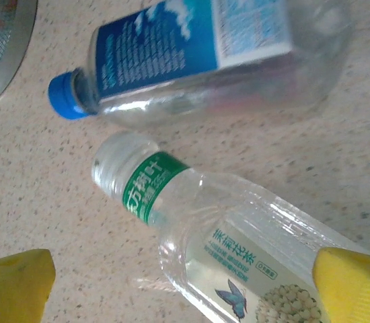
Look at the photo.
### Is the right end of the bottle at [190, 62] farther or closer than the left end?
closer

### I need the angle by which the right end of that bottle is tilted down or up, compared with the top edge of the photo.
11° up

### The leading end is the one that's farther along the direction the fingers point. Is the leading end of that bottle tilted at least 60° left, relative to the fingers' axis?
yes

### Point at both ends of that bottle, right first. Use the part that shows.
[351, 31] and [47, 91]

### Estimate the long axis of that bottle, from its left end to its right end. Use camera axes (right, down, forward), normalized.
(0.93, -0.04, -0.38)

